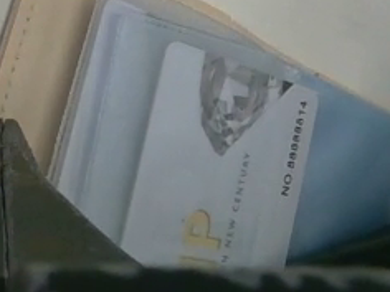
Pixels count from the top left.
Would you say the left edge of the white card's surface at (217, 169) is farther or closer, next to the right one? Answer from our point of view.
closer
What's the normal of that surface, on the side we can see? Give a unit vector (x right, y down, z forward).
x=0.66, y=0.16, z=-0.73
